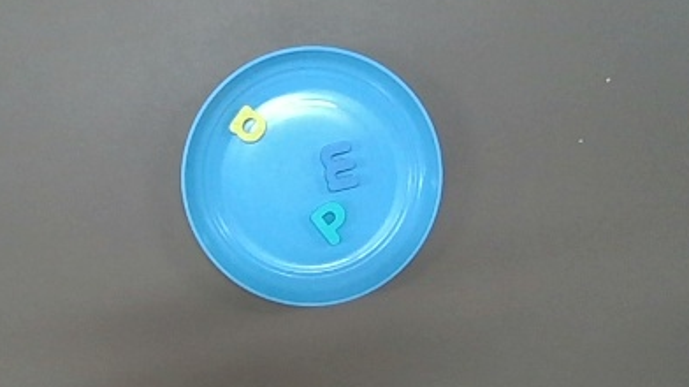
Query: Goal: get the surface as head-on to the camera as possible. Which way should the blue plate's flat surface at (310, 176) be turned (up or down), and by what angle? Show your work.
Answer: Normal (right, down, forward): [0.12, 0.09, -0.99]
Result: Turn it 4° up.
